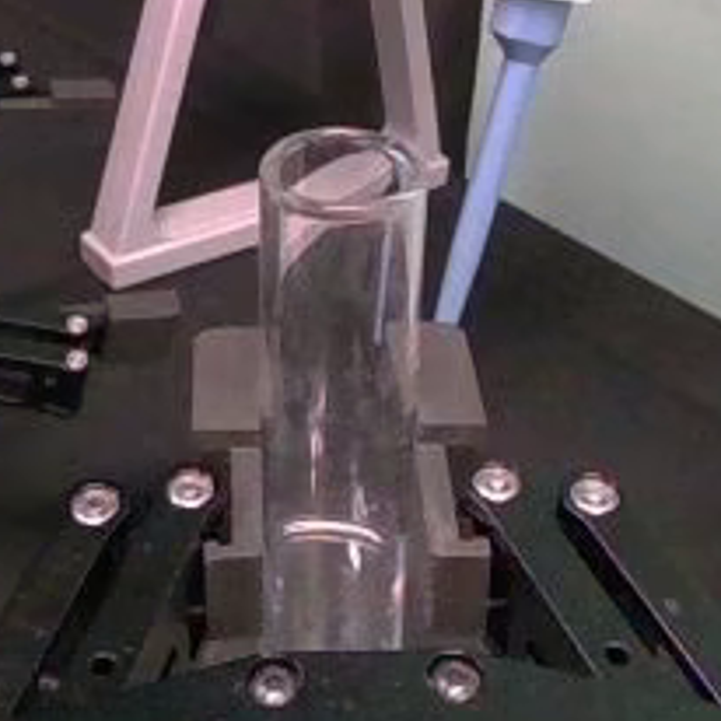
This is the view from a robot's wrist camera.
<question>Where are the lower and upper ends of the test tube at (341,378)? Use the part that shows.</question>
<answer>(336,652) and (346,130)</answer>
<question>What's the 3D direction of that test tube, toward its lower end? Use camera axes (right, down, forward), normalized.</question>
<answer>x=-0.03, y=0.88, z=0.48</answer>
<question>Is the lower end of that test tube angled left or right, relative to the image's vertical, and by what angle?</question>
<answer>Left by 1°.</answer>
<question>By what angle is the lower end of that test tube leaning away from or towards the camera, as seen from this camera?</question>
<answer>Away by 30°.</answer>
